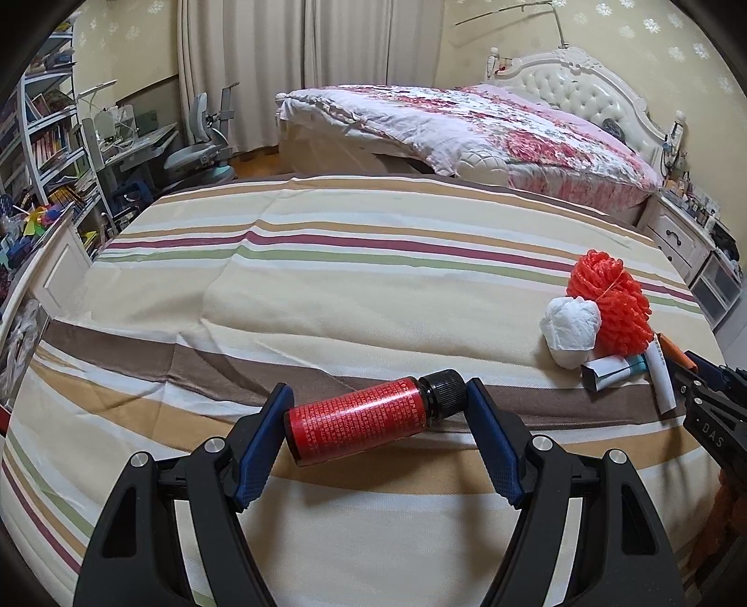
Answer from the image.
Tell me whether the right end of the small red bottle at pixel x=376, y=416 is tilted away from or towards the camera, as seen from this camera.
away from the camera
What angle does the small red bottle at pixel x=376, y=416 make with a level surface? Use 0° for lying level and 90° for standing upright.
3°
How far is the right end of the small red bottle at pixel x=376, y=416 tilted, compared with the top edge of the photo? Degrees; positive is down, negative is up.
-18
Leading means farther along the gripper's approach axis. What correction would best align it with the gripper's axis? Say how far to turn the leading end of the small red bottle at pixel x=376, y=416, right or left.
turn it 71° left
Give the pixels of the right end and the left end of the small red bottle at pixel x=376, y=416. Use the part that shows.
x=464, y=384 and x=287, y=441
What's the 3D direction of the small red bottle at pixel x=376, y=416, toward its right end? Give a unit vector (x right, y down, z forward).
x=0.94, y=-0.21, z=0.28
